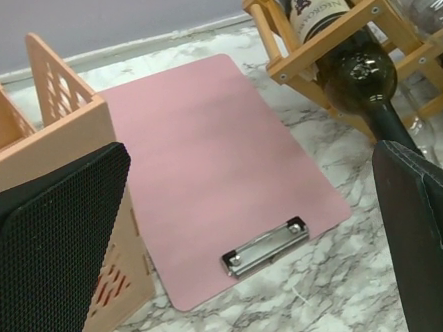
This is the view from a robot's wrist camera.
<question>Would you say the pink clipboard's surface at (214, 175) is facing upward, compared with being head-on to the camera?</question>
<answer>yes</answer>
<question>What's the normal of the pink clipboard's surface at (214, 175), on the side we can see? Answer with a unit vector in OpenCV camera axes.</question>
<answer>[0.01, -0.57, -0.82]</answer>
